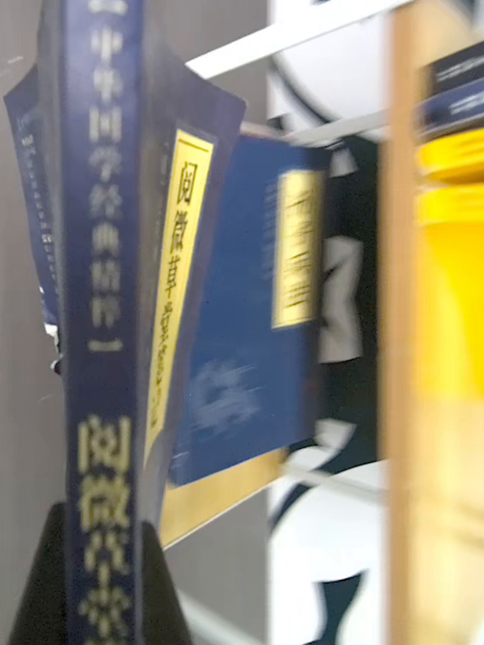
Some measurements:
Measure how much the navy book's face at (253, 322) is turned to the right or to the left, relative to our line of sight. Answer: 47 degrees to the right
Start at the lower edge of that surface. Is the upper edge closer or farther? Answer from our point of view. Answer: Closer
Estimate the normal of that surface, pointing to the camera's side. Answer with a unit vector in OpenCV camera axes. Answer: (0.70, 0.17, -0.69)
